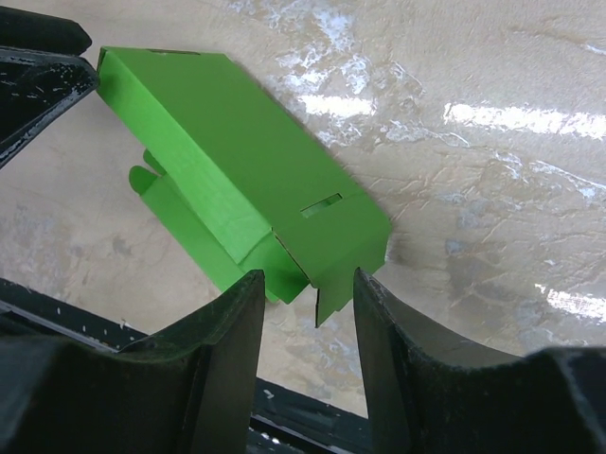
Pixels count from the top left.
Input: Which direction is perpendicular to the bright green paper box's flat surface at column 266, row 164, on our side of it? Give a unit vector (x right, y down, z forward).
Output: [0.48, -0.62, -0.62]
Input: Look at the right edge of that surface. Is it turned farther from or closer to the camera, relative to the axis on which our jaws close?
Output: Farther from the camera
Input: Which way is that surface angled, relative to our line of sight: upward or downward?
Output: Upward
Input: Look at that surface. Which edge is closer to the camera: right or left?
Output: The left edge
